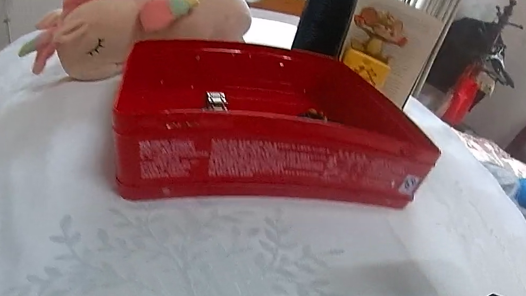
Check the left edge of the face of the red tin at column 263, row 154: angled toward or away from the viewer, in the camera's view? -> Toward the viewer.
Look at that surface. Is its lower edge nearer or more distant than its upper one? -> More distant.
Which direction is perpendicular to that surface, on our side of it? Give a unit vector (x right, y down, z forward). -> [0.24, 0.51, -0.83]
